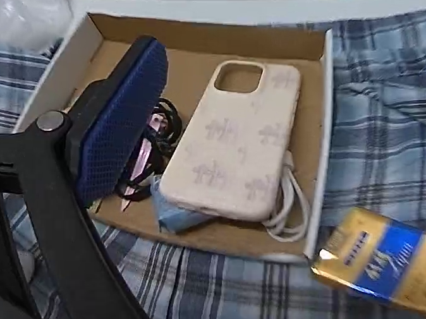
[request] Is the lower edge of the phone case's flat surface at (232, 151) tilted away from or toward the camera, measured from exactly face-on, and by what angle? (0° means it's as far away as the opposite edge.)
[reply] 38° toward
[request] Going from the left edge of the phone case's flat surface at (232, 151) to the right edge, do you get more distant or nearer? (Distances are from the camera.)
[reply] Nearer
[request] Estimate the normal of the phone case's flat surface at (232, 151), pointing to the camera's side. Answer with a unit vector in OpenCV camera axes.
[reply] (-0.15, -0.60, -0.79)
